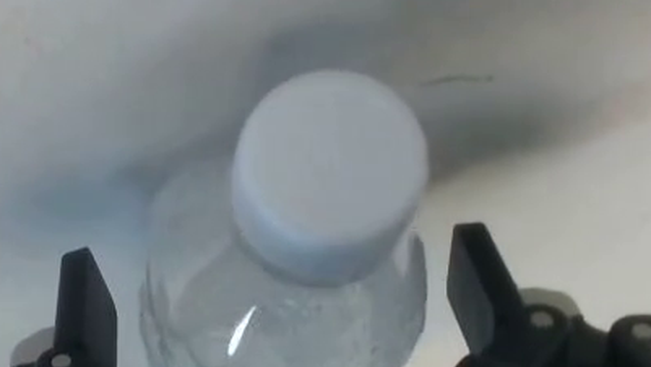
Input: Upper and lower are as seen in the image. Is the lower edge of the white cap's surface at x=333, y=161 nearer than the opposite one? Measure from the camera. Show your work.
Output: Normal (right, down, forward): [0.09, -0.36, -0.93]
Result: yes
